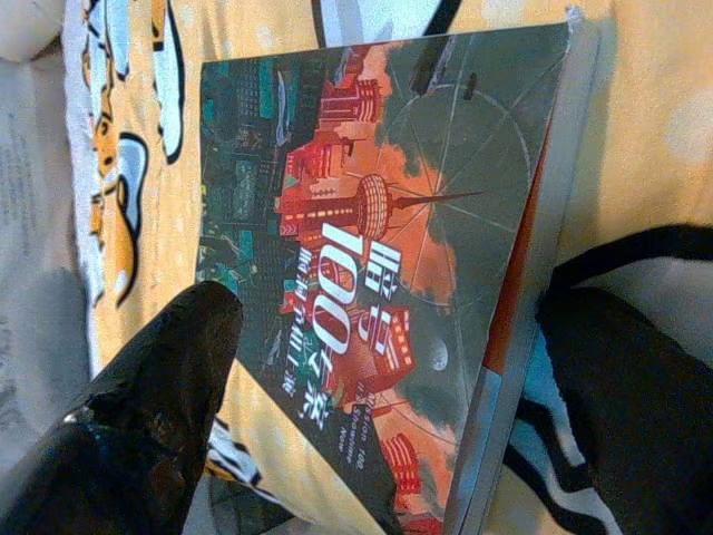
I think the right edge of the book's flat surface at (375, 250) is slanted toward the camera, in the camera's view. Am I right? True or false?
True.
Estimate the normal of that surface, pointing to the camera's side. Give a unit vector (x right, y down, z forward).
(-0.80, 0.11, -0.59)
